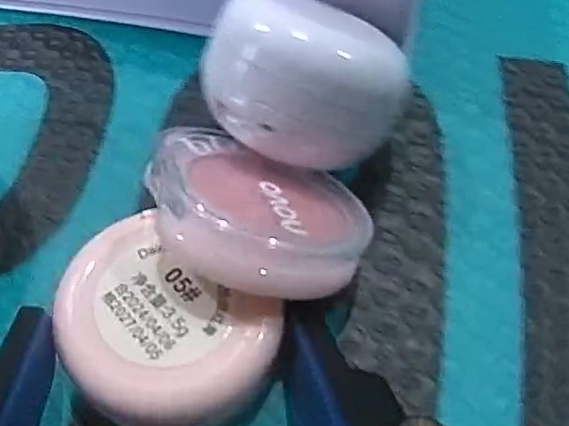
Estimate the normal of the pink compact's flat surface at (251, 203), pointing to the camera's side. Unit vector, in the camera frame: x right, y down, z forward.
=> [0.35, -0.71, -0.62]
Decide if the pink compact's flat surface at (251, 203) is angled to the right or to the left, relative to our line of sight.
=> To the right.
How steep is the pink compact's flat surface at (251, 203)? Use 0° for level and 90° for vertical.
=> 28°.
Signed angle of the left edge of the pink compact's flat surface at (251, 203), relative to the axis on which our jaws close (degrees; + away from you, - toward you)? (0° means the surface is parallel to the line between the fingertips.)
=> -12
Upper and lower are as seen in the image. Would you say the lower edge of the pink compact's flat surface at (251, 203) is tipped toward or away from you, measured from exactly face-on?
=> Toward me.
